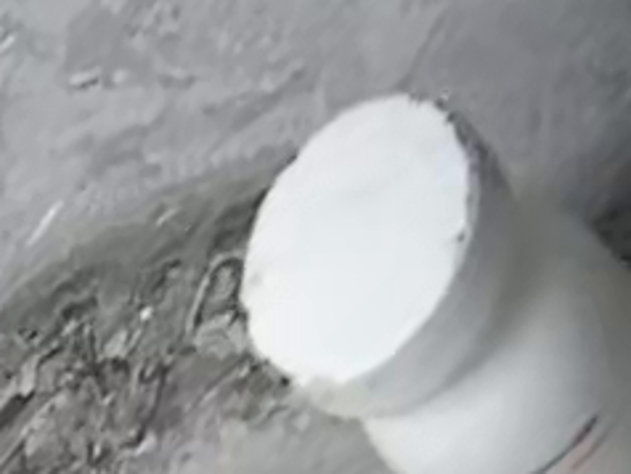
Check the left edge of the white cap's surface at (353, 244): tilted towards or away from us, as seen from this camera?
Away.
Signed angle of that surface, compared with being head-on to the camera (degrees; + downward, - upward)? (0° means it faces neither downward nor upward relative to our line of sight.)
-23
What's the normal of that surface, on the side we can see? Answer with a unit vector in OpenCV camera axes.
x=-0.49, y=-0.35, z=-0.80
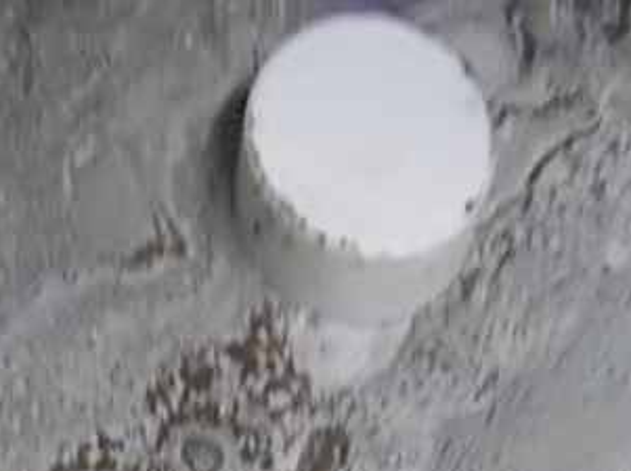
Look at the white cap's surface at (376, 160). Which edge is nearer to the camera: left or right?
Left.
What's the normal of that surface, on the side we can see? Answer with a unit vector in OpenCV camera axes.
x=0.11, y=-0.65, z=-0.75
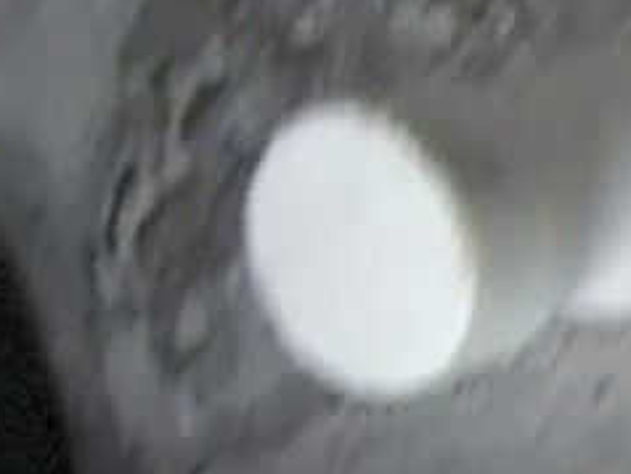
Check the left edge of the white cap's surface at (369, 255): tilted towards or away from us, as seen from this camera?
Away.
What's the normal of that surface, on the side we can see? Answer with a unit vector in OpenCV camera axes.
x=-0.74, y=0.23, z=-0.63
